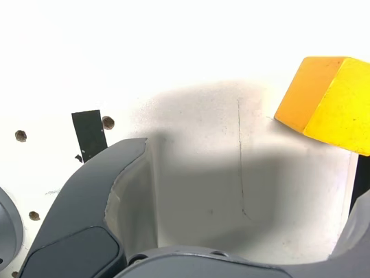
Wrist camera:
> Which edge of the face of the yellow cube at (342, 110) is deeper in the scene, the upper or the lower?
the lower edge
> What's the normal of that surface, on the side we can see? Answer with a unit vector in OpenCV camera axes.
(0.05, 0.28, -0.96)
